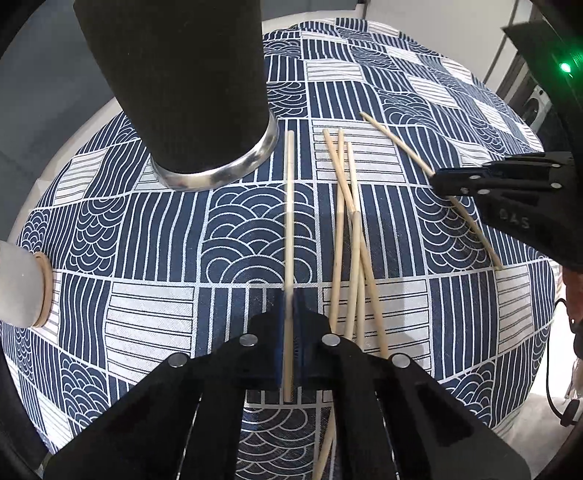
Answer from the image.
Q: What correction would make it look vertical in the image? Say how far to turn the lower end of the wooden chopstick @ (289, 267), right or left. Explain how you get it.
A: Ends: lower (288, 401); upper (289, 130)
Result: 0°
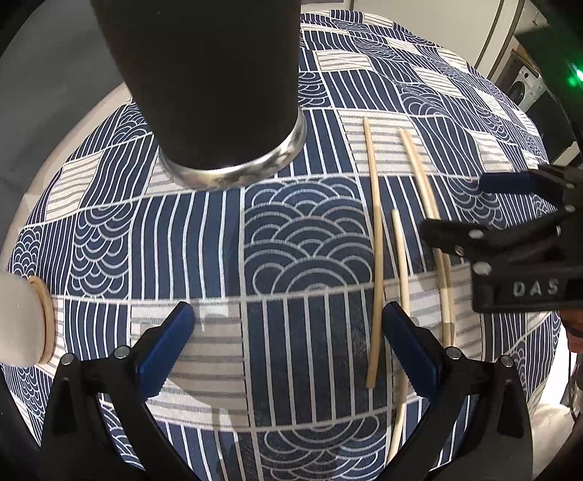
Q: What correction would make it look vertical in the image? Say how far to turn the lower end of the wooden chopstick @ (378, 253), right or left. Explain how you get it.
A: Ends: lower (369, 388); upper (365, 117)
Result: turn it 1° left
